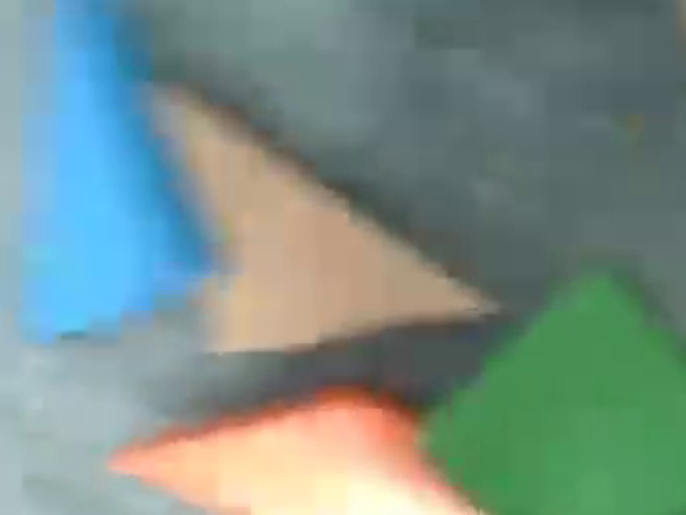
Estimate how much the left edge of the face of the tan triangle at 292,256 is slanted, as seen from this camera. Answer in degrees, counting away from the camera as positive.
17
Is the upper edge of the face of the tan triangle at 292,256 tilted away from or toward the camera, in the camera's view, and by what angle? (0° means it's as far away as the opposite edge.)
5 deg toward the camera
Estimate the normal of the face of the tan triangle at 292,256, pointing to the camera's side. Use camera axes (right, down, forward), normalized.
x=-0.24, y=0.08, z=-0.97
